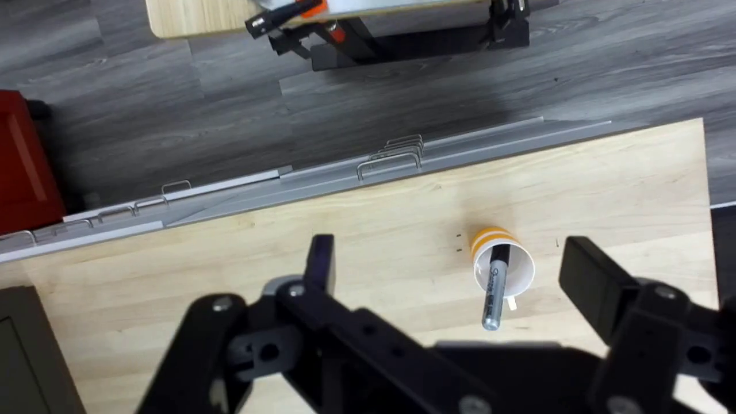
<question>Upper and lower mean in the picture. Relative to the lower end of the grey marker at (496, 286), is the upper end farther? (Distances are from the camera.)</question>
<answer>Yep</answer>
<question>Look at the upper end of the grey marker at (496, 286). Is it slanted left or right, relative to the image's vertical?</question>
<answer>Right</answer>
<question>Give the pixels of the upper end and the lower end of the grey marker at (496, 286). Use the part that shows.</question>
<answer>(502, 243) and (489, 330)</answer>
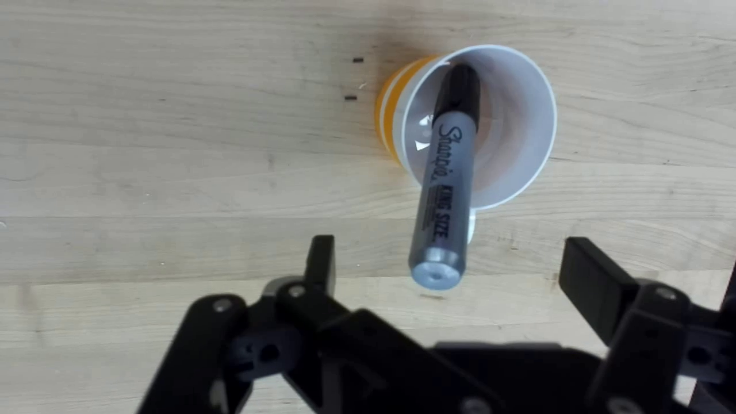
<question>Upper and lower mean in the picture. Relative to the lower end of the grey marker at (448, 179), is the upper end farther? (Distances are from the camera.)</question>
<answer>Yep</answer>
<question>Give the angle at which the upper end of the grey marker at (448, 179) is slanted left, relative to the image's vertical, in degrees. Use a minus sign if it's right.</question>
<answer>-7</answer>
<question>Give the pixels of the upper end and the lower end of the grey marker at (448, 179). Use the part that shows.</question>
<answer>(461, 64) and (435, 289)</answer>
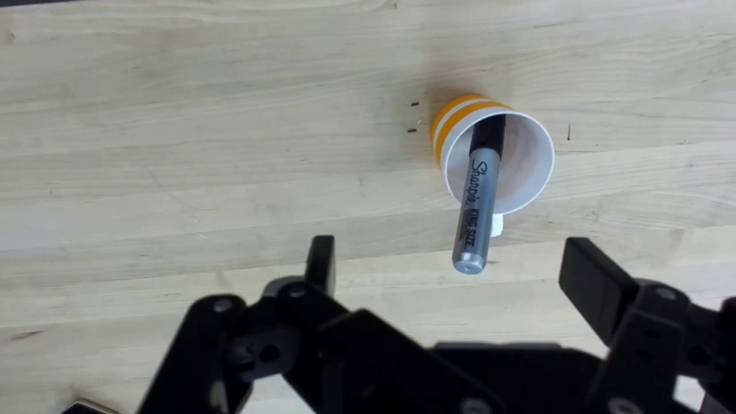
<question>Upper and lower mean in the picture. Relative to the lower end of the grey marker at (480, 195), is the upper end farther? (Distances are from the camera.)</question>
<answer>Yep</answer>
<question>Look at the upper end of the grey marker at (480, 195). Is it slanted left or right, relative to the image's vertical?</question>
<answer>Right</answer>
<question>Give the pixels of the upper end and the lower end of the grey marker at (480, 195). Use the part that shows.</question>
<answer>(493, 114) and (467, 273)</answer>
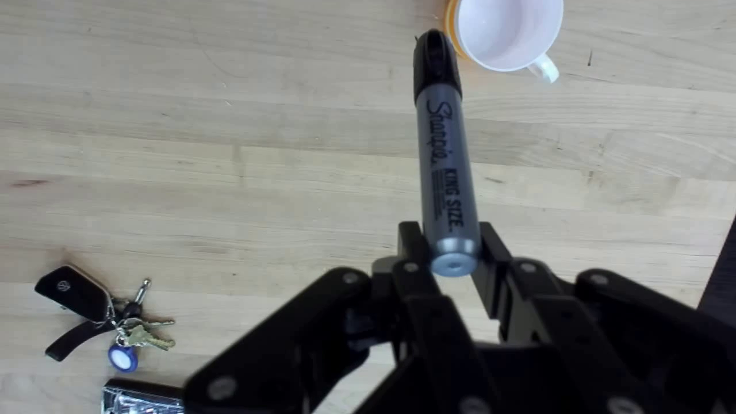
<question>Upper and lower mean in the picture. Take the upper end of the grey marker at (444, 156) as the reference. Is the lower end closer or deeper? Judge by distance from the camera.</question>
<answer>Closer</answer>
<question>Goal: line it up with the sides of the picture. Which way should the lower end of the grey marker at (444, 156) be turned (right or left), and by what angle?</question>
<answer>Turn it left by 5 degrees</answer>
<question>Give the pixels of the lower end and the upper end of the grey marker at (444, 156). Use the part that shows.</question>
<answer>(454, 276) and (434, 29)</answer>
